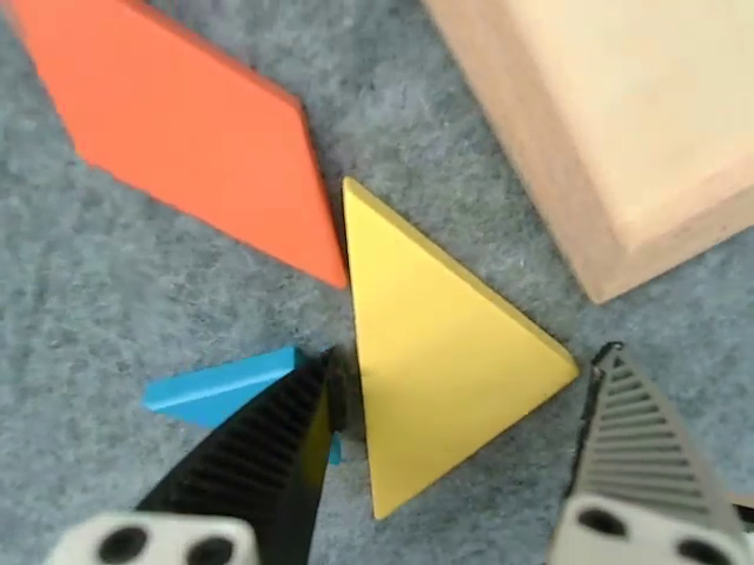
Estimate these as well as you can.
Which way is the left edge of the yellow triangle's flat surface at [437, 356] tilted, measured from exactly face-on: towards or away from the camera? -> towards
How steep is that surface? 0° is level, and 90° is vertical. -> 1°
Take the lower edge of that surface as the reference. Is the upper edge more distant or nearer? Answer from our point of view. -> nearer
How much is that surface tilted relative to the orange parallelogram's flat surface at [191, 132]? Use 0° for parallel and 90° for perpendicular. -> 1°
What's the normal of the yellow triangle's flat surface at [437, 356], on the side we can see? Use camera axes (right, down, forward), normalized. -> [0.07, 0.53, -0.84]
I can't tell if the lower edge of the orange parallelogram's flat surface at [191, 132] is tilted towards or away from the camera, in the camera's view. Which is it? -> away
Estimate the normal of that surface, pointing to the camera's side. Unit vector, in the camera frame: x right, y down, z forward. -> [0.08, 0.52, -0.85]
